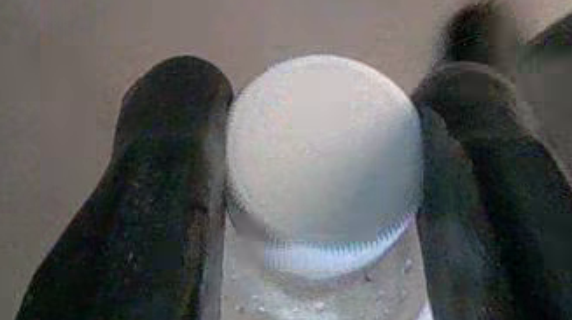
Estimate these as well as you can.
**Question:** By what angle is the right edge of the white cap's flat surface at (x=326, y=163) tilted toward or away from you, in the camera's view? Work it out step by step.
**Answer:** Normal (right, down, forward): (0.08, -0.21, -0.97)
Result: 8° away from me

